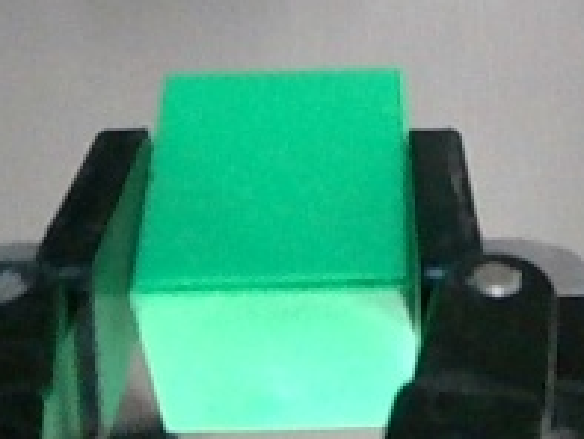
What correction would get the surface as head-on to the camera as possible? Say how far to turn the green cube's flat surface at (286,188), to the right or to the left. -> Turn it 5 degrees right.
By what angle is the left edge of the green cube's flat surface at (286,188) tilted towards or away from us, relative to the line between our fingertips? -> 0 degrees.
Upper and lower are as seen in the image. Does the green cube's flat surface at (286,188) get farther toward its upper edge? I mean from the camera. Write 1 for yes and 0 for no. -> 1
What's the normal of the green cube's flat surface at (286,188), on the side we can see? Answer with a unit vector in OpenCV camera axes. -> (-0.06, -0.59, -0.80)
